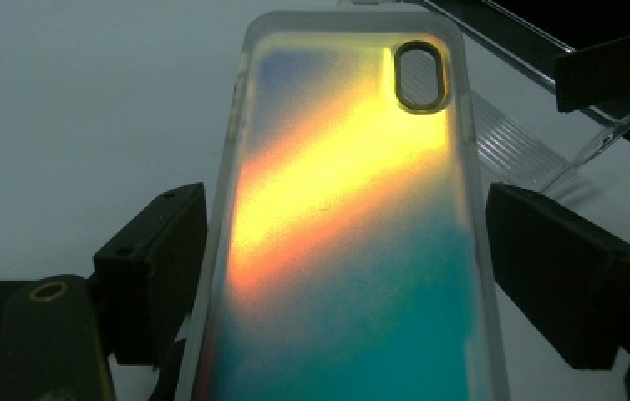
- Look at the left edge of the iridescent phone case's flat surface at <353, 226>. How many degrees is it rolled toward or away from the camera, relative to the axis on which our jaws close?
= 4 degrees away
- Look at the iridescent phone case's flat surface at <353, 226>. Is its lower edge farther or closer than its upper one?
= Closer
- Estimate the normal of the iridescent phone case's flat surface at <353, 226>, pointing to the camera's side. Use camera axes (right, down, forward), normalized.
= [-0.06, -0.32, -0.94]
